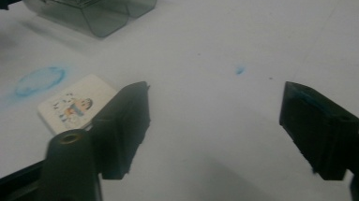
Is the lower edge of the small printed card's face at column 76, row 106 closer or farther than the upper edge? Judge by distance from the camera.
Closer
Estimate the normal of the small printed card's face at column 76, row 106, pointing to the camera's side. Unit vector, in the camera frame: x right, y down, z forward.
(-0.15, -0.66, -0.74)
